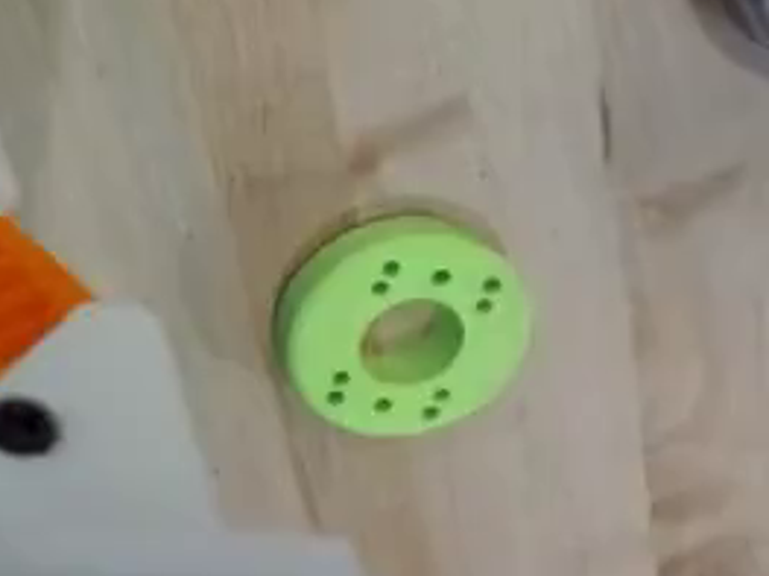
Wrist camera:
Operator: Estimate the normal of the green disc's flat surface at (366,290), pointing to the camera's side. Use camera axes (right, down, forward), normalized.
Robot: x=0.38, y=0.49, z=-0.79
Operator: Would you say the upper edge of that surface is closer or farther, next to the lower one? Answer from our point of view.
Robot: closer
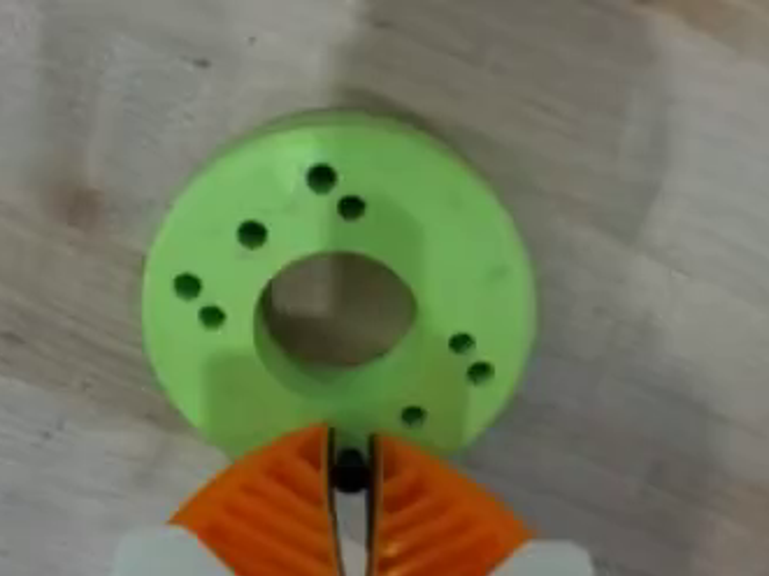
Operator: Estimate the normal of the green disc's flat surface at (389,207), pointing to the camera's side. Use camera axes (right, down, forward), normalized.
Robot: x=0.02, y=0.36, z=-0.93
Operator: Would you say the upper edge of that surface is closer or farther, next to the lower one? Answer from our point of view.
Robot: closer
